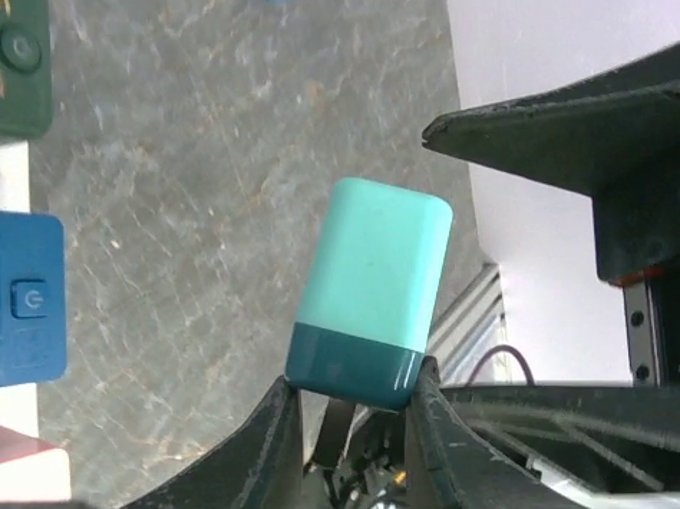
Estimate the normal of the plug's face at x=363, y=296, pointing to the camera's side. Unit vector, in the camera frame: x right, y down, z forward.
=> [-0.09, -0.24, -0.97]
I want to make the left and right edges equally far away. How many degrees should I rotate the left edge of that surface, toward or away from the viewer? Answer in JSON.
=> {"turn": "toward", "degrees": 3}
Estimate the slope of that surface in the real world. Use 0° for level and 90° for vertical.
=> 61 degrees
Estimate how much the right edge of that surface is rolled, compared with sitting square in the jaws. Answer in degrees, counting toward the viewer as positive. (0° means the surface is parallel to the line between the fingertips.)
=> 3
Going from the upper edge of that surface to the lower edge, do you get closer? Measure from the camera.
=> yes
